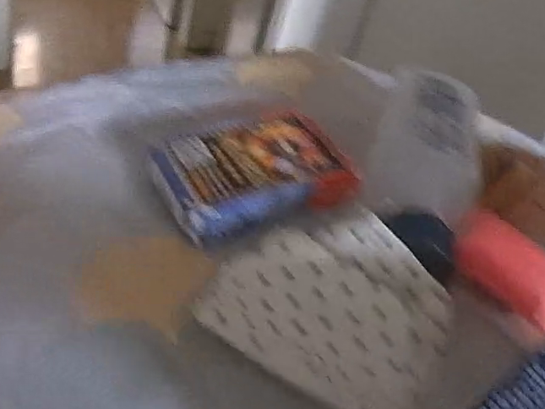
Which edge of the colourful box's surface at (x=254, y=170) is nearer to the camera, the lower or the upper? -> lower
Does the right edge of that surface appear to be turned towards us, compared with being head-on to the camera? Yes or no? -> no
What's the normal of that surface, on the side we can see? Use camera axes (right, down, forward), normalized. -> [0.13, -0.76, -0.64]
